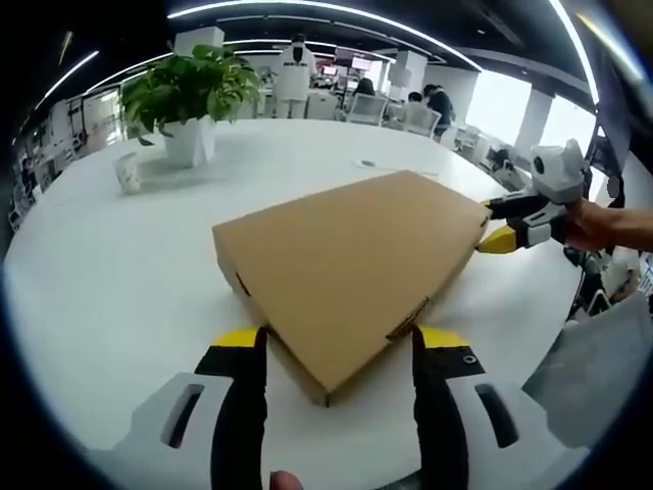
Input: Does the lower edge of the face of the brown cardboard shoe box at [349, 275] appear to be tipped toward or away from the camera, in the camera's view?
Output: Toward.
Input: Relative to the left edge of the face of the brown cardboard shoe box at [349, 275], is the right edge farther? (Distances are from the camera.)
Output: Yep.
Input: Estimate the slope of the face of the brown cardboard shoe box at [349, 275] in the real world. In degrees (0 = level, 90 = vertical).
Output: 3°.
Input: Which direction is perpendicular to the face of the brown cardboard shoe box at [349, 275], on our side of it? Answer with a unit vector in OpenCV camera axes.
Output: x=0.08, y=-0.75, z=-0.66
